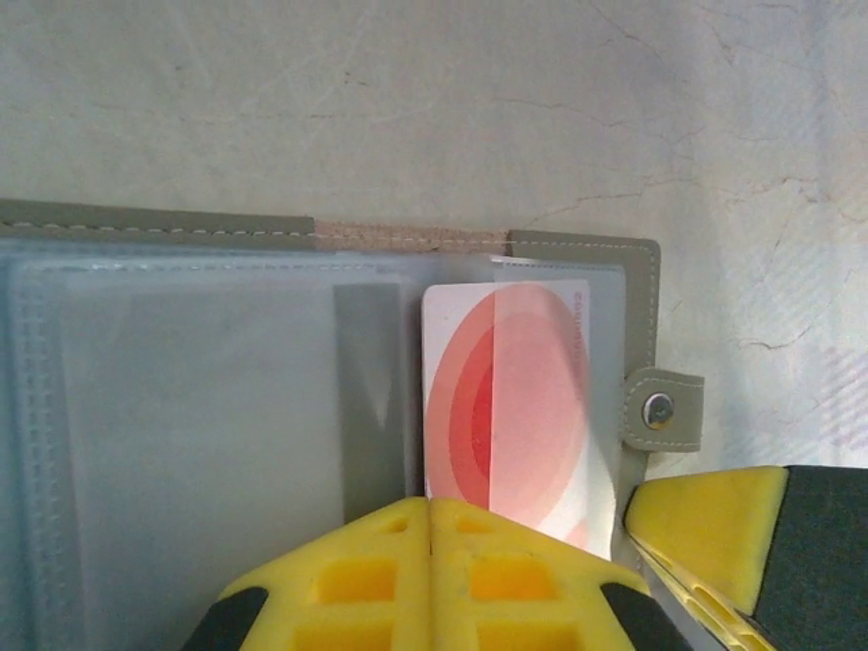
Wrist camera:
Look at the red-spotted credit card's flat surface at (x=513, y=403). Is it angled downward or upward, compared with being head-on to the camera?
down

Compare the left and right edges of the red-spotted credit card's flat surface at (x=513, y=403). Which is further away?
right

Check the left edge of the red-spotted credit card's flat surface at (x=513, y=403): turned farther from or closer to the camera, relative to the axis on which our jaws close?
closer

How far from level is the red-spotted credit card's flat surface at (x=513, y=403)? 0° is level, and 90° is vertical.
2°

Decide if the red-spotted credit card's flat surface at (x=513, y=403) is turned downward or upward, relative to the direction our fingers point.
up

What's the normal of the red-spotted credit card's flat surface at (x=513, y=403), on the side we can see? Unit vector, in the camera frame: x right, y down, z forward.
(0.60, 0.07, -0.80)

